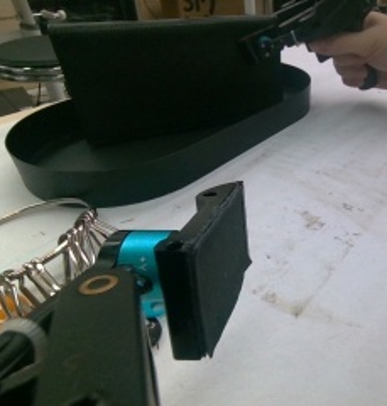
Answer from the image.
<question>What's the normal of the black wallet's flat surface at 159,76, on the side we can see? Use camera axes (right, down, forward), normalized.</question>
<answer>x=0.21, y=0.45, z=-0.87</answer>
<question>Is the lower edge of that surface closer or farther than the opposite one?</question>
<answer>Farther</answer>
